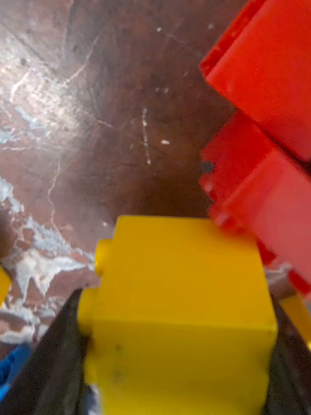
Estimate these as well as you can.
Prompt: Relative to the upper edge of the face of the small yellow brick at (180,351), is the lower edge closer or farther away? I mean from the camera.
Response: Farther away

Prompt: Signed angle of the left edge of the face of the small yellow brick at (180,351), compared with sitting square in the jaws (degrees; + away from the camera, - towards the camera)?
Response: 3

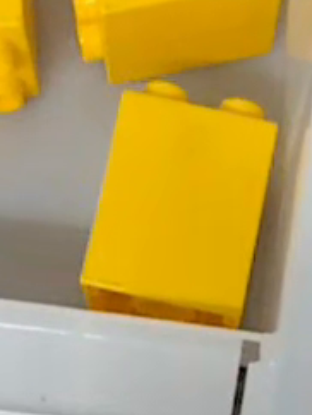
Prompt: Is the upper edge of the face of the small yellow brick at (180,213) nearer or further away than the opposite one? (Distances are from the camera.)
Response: Further away

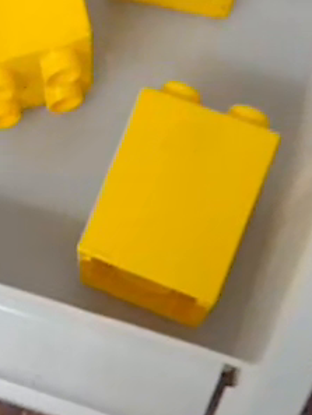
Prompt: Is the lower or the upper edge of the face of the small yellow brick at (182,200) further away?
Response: The upper edge

